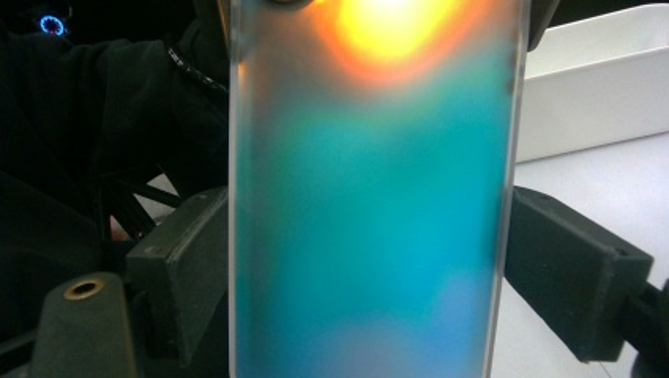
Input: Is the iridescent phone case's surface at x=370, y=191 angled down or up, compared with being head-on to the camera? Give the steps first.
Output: Normal (right, down, forward): x=0.05, y=0.15, z=-0.99
Result: Down.
